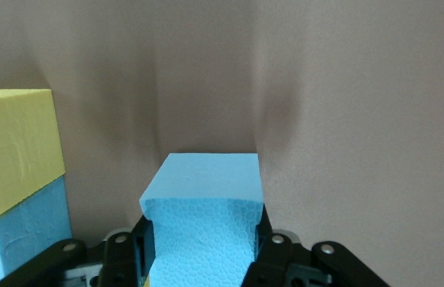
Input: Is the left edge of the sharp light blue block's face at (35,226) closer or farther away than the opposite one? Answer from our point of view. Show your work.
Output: Normal (right, down, forward): (1.00, 0.04, -0.08)
Result: Closer.
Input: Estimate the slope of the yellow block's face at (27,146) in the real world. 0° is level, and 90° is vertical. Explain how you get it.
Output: Normal (right, down, forward): (0.99, 0.02, -0.11)
Up: (-0.08, 0.31, -0.95)
Result: 88°.
